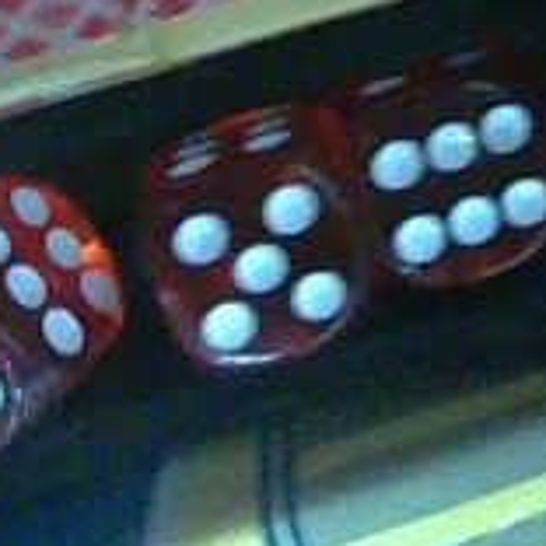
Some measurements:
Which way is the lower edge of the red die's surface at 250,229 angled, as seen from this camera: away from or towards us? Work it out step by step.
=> Normal (right, down, forward): x=0.01, y=0.25, z=-0.97
Result: Away
